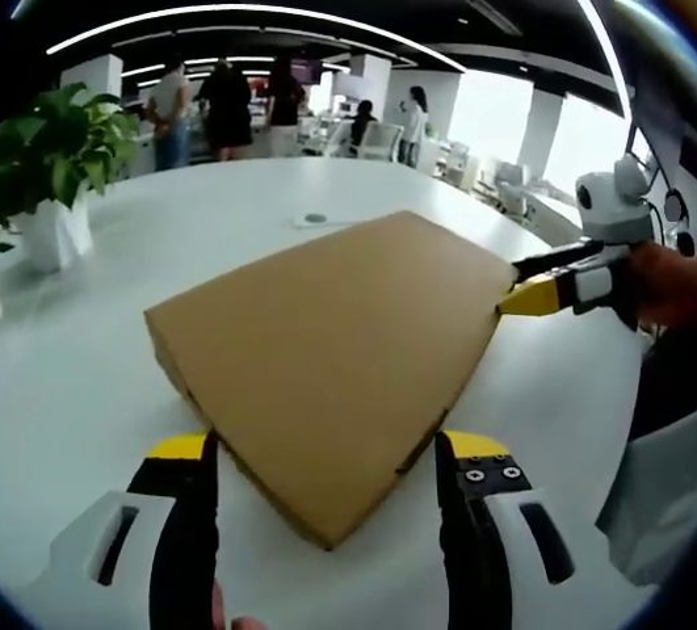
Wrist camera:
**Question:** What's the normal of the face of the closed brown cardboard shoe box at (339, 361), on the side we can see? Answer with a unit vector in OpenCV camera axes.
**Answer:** (0.16, -0.72, -0.67)

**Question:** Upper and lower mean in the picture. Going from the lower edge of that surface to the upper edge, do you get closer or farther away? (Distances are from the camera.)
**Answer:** Farther away

